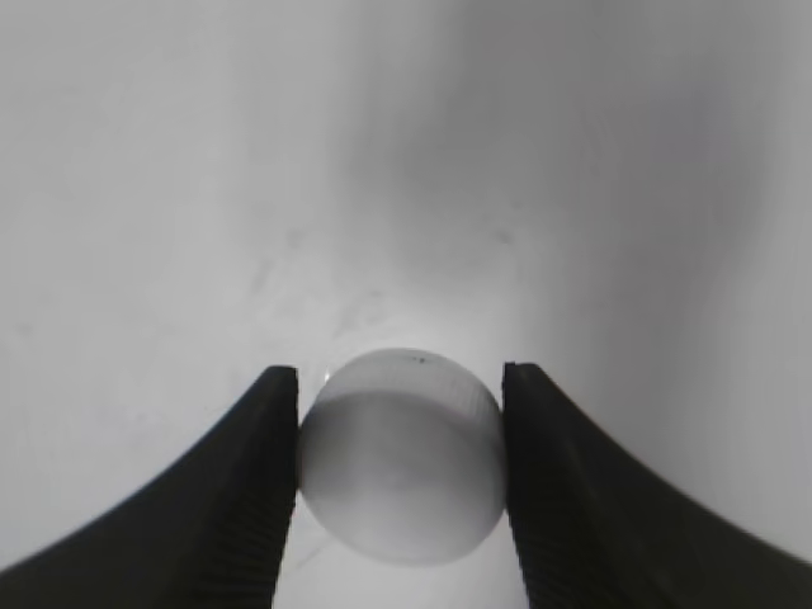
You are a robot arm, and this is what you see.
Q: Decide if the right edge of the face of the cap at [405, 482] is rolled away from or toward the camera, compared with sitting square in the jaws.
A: Toward the camera.
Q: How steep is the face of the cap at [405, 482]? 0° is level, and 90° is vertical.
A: 1°.
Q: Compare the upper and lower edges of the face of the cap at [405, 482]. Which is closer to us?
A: The upper edge.
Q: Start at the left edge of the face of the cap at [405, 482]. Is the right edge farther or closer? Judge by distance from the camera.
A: Closer.
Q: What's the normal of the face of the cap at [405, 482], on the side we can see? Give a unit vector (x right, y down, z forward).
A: x=-0.14, y=0.27, z=-0.95
